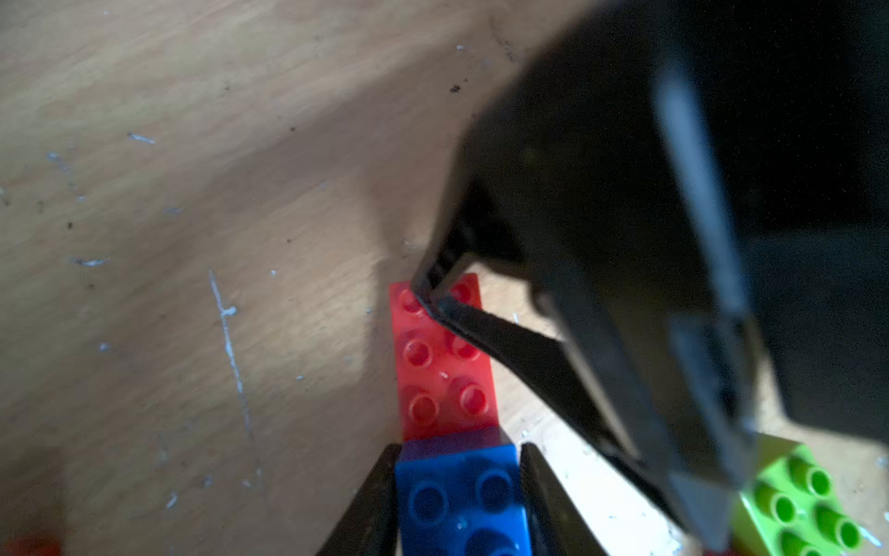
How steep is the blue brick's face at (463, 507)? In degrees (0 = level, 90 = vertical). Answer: 4°.
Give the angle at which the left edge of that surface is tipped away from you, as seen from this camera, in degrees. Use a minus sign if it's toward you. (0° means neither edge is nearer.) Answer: -5
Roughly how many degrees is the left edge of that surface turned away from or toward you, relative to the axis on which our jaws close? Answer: 4° toward.
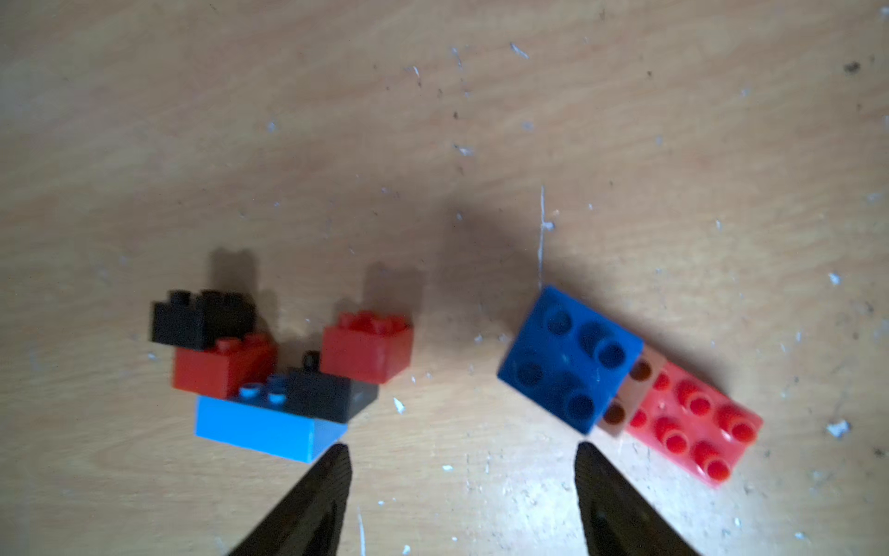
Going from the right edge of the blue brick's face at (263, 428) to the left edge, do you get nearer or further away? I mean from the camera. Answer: Further away.
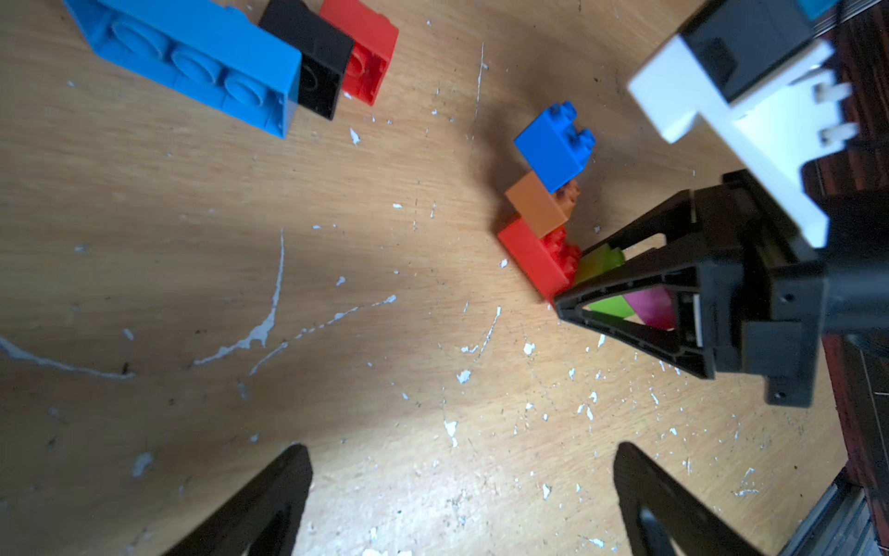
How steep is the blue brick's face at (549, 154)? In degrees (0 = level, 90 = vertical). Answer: 72°.
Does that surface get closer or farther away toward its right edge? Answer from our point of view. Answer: Closer.
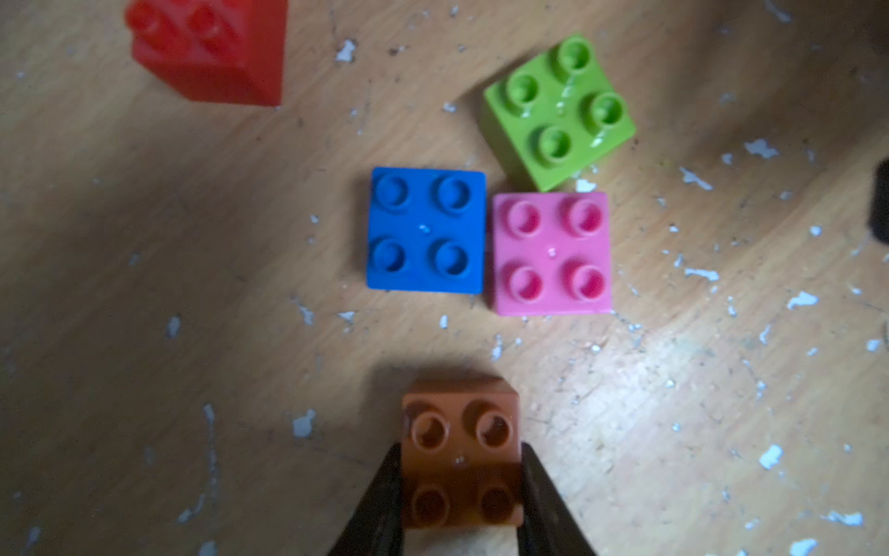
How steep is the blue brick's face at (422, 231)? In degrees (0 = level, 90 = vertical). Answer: 3°.
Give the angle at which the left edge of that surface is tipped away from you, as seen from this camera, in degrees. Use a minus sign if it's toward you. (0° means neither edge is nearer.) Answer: 7
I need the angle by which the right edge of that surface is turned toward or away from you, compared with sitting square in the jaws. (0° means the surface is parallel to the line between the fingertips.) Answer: 1° toward.
